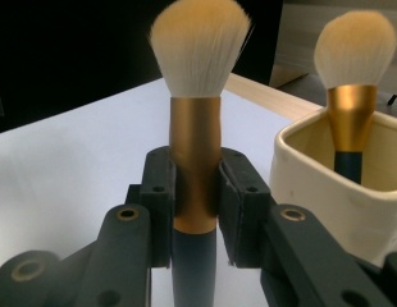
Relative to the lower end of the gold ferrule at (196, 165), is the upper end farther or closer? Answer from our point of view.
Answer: closer
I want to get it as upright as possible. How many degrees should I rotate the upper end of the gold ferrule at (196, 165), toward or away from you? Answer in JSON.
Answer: {"turn": "toward", "degrees": 17}
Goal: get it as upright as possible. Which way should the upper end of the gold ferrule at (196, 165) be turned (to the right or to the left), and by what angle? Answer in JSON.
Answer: {"turn": "left", "degrees": 4}
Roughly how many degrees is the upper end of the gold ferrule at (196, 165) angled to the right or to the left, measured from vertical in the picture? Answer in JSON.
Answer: {"direction": "left", "degrees": 1}
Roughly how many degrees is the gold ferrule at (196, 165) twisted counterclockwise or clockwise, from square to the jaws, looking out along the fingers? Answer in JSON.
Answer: {"direction": "CCW", "degrees": 3}
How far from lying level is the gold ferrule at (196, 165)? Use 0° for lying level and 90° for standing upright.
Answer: 73°
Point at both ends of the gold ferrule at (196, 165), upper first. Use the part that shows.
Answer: (196, 97) and (197, 233)
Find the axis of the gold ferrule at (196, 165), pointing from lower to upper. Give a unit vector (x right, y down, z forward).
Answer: (-0.01, -0.94, -0.35)
